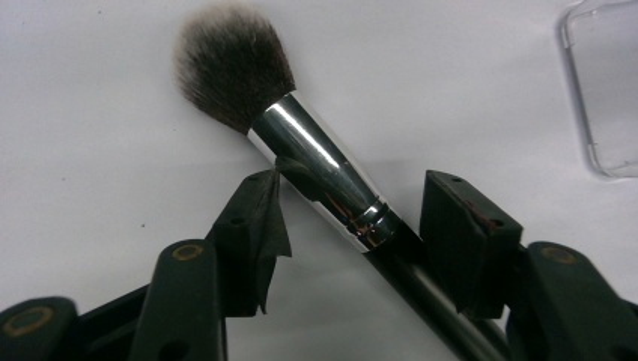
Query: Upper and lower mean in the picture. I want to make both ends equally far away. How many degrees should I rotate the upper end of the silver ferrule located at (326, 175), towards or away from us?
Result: Turn it 4 degrees away from us.
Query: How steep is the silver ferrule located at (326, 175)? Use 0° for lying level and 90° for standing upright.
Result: 3 degrees.
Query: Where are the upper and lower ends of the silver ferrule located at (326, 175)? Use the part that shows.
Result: (269, 108) and (383, 242)
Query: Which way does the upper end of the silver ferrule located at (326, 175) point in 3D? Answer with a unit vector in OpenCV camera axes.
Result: (-0.65, -0.76, -0.06)
